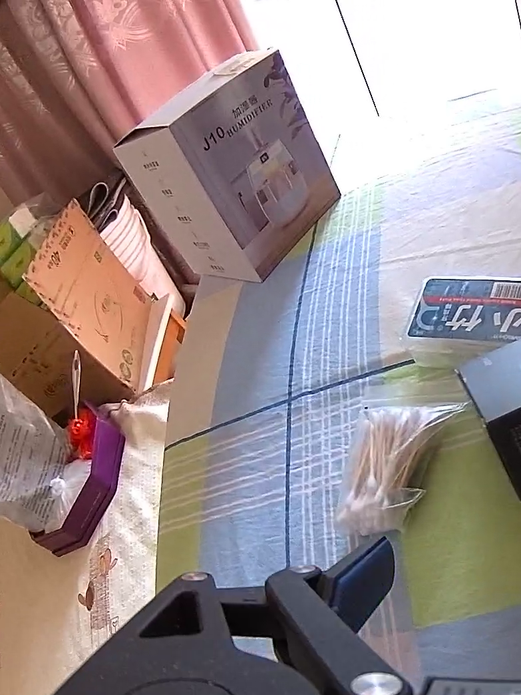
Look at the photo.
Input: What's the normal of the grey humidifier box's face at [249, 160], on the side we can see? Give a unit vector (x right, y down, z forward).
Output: (0.61, 0.19, -0.77)
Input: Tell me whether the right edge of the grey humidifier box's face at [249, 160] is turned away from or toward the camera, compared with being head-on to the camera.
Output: away from the camera
